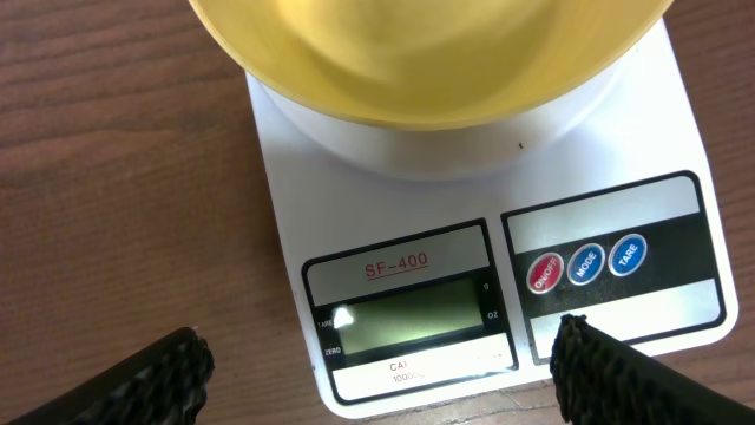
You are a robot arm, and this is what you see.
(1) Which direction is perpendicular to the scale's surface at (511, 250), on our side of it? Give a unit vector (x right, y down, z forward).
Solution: x=-0.06, y=0.03, z=-1.00
